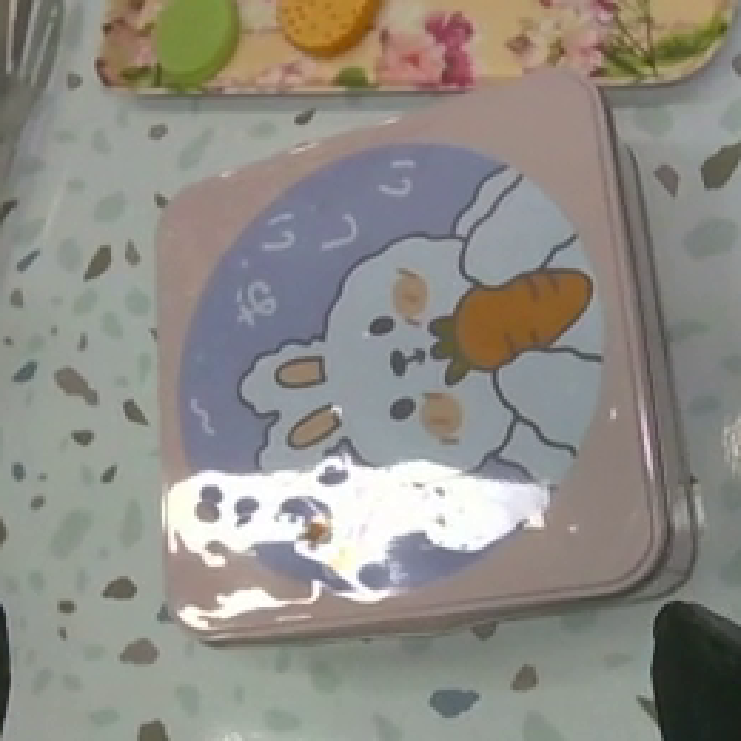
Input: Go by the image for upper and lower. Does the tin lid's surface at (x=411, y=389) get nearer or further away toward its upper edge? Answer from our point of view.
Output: Further away
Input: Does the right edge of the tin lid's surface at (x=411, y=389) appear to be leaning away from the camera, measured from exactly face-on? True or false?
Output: False
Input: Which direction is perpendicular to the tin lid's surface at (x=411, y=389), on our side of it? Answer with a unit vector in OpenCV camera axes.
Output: (-0.42, -0.27, -0.87)
